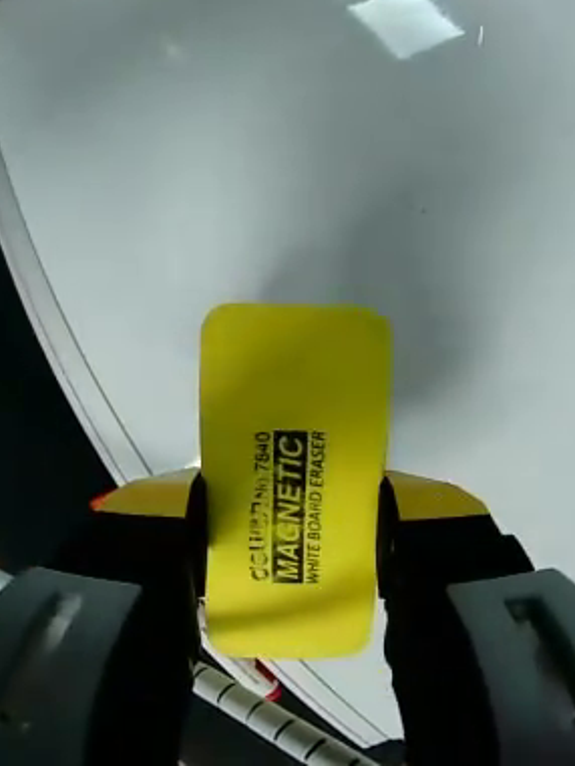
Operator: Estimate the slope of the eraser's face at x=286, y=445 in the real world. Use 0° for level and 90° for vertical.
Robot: 5 deg.
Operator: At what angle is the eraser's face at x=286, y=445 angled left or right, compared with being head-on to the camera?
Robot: Right by 1 deg.
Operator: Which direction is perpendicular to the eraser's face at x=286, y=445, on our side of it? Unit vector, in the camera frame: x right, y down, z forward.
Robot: (0.03, 0.02, -1.00)
